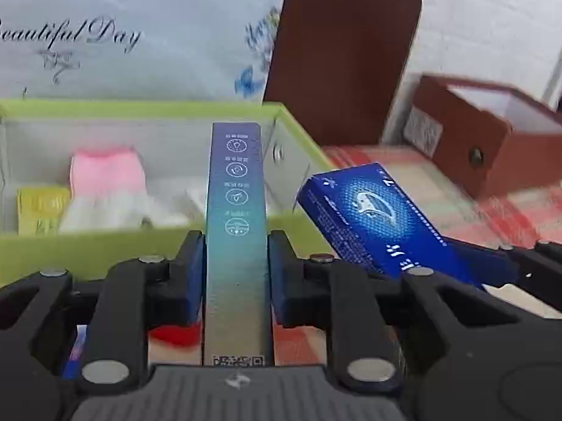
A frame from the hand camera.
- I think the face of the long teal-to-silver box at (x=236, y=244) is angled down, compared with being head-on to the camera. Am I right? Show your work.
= Normal (right, down, forward): (0.18, -0.65, -0.74)
Result: No
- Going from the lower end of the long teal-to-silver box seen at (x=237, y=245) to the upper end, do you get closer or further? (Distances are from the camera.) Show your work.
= Ends: upper (x=236, y=122); lower (x=239, y=367)
Axis, lower to upper (right, down, forward): (-0.08, -0.76, 0.64)
Result: Further
